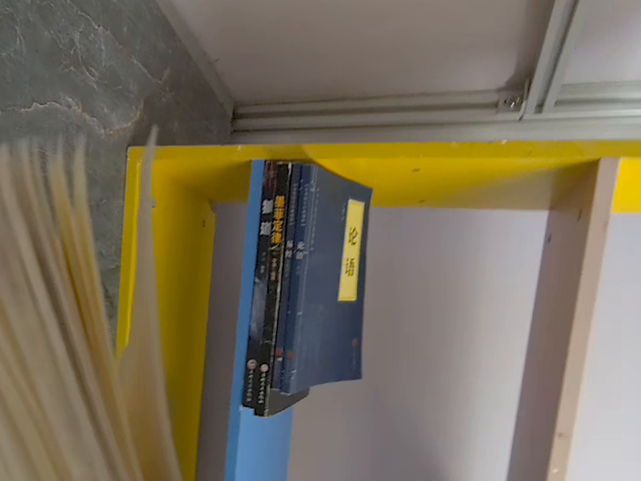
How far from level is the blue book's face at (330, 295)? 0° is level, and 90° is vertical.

19 degrees

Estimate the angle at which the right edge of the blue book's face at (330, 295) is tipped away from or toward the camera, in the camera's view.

away by 59 degrees

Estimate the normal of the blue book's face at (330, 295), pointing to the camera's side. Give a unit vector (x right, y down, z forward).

x=0.85, y=0.02, z=-0.53

